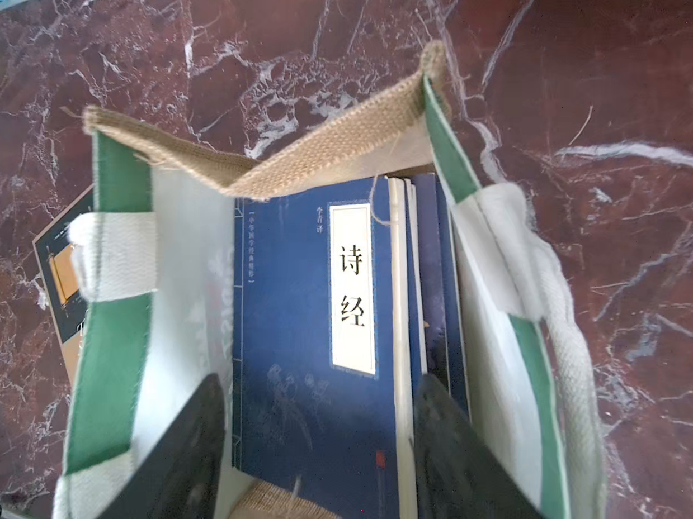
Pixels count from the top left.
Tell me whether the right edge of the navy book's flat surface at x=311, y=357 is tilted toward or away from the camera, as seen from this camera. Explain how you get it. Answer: Normal (right, down, forward): [-0.45, 0.07, -0.89]
Result: Toward
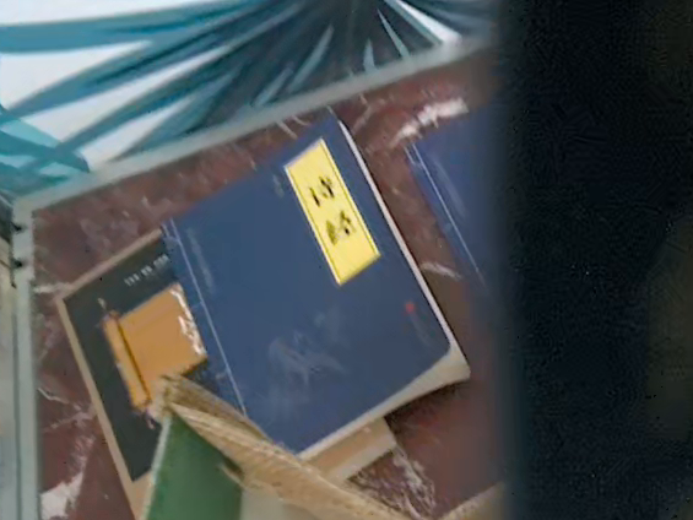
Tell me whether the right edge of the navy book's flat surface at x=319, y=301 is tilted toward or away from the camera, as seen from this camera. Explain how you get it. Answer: Normal (right, down, forward): [-0.47, -0.46, -0.76]
Result: Toward
